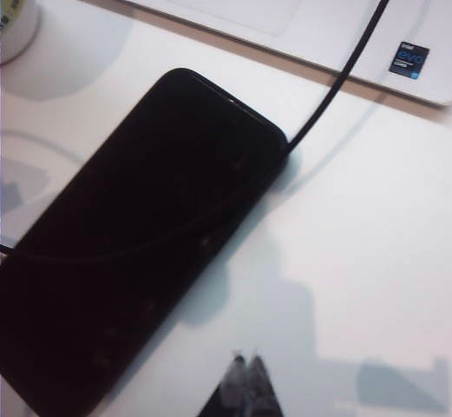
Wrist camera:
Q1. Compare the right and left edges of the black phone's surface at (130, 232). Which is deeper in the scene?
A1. the left edge

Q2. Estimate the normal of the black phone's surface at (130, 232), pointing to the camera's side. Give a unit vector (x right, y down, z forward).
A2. [-0.25, -0.23, -0.94]

